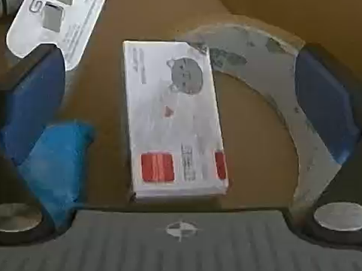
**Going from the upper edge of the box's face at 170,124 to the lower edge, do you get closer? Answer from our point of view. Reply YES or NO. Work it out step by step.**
Normal (right, down, forward): x=0.20, y=-0.34, z=-0.92
Result: YES

